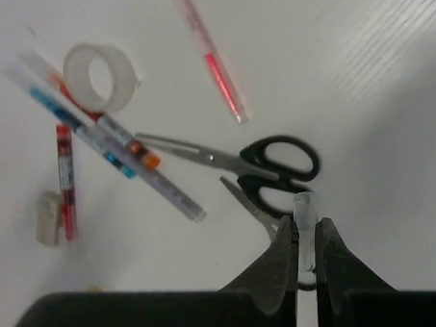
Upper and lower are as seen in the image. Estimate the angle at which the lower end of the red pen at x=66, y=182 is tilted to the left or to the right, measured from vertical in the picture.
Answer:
4° to the right
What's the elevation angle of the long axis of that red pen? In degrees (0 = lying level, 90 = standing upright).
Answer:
0°
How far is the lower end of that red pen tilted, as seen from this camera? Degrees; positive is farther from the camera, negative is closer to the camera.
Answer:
23
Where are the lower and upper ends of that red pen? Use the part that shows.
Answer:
x=71, y=240 and x=62, y=124
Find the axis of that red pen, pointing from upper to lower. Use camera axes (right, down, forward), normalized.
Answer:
x=-0.07, y=0.93, z=0.35
